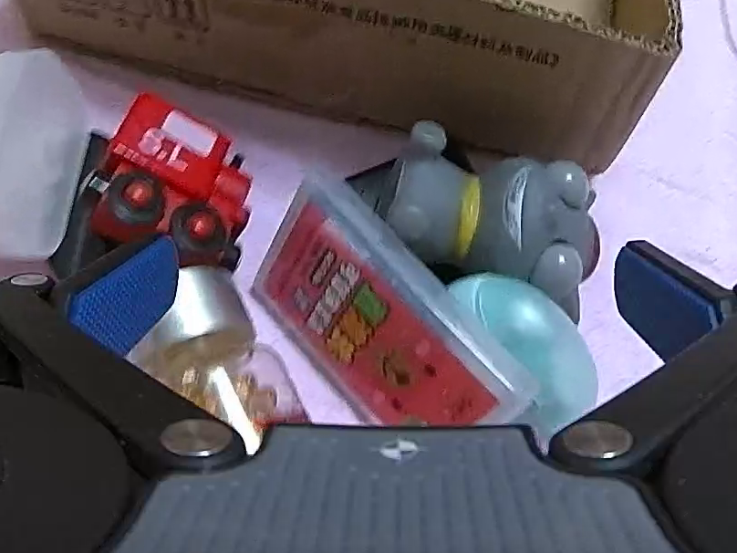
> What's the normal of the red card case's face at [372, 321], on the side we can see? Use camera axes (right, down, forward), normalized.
(-0.64, 0.37, -0.68)
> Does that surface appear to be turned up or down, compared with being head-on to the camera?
down
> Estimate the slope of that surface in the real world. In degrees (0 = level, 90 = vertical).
63°
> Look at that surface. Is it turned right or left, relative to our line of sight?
left
